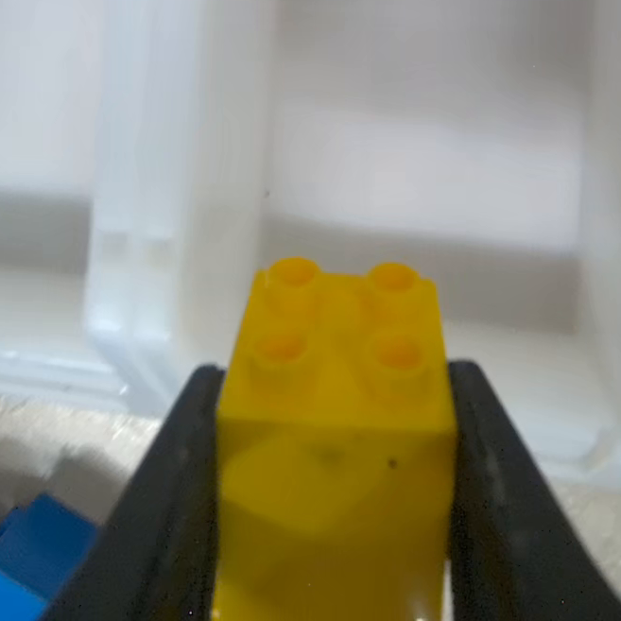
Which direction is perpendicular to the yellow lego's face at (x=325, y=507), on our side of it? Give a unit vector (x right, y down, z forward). [-0.07, 0.47, -0.88]
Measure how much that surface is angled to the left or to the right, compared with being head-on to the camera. 3 degrees left
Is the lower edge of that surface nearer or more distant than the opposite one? more distant
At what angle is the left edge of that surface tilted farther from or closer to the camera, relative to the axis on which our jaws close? 2 degrees farther
